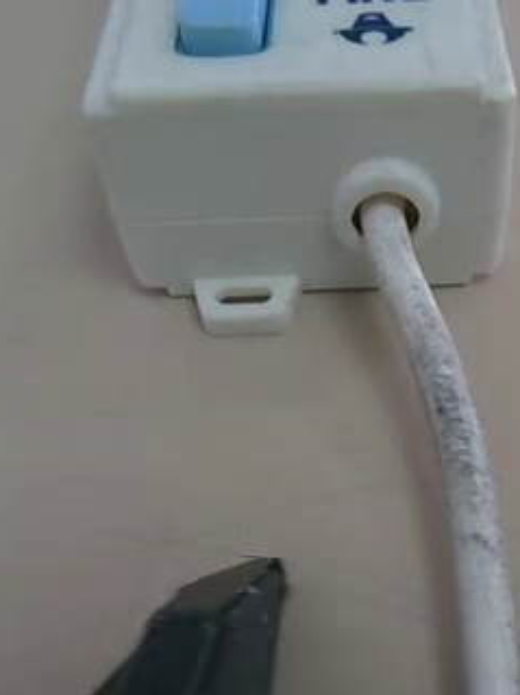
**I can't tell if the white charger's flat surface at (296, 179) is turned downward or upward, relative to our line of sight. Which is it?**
downward

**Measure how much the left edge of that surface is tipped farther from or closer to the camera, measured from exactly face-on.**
farther from the camera by 4 deg

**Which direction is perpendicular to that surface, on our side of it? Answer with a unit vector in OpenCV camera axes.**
(-0.09, 0.63, -0.77)

